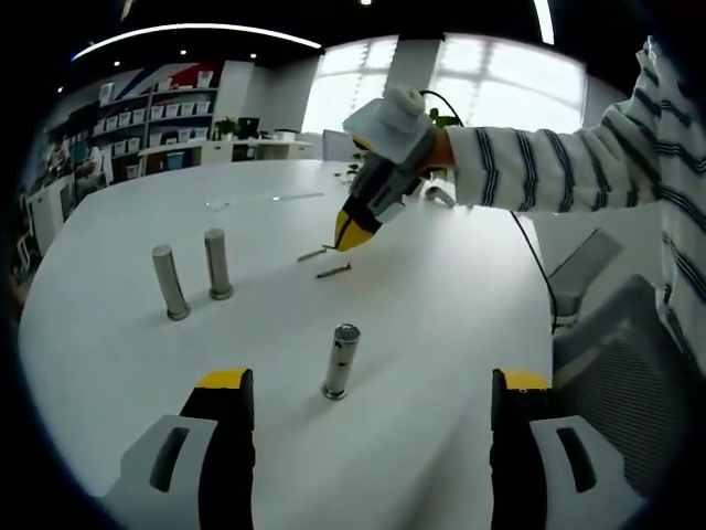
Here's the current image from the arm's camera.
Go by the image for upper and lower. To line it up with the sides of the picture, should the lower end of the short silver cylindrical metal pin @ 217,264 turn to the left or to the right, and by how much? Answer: Turn it left by 7 deg
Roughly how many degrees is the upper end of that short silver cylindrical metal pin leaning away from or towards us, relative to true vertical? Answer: Away by 1 deg
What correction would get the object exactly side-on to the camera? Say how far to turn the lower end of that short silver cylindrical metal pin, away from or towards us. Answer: Turn it towards us by 31 deg
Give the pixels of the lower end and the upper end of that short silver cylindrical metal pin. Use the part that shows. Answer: 222,300 and 213,228
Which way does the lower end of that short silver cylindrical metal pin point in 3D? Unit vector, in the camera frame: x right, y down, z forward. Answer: x=-0.19, y=0.85, z=0.49
